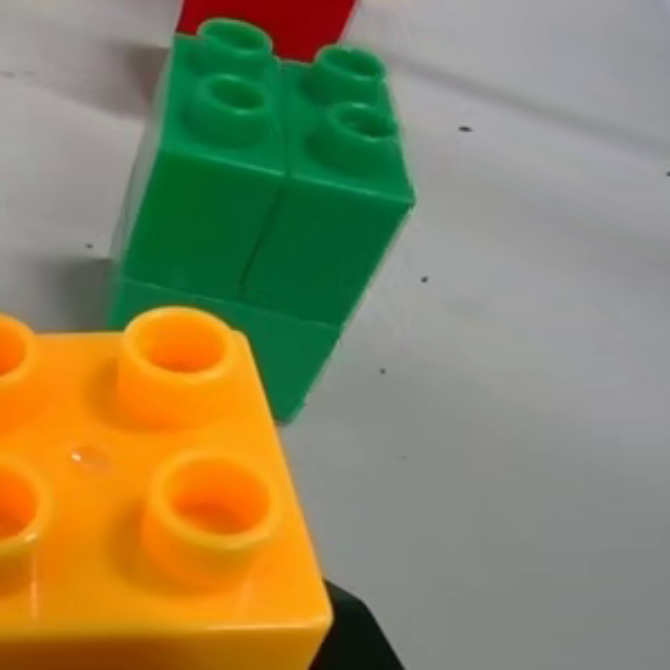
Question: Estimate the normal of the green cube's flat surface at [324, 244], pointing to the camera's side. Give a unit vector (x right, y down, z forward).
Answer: (0.15, 0.53, -0.83)

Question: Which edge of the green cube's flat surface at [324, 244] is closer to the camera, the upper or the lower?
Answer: Upper

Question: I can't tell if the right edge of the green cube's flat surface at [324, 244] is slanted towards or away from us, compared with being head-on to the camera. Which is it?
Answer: Away

